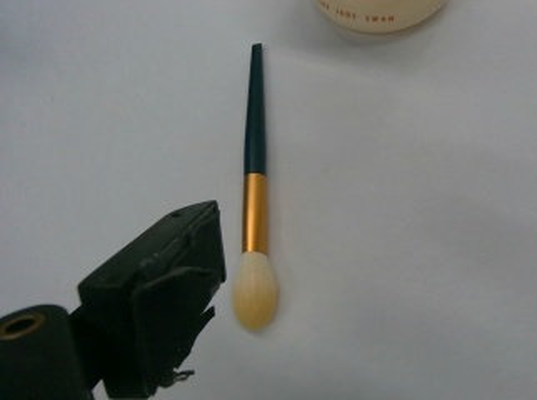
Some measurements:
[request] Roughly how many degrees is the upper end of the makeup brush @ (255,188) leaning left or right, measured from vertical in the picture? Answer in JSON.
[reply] {"direction": "none", "degrees": 0}
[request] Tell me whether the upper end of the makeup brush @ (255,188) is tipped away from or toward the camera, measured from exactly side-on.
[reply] away
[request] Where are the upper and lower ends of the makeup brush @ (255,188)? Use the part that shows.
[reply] (256,43) and (254,329)
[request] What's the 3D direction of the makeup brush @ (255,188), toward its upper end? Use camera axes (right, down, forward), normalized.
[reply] x=-0.01, y=-0.93, z=0.37
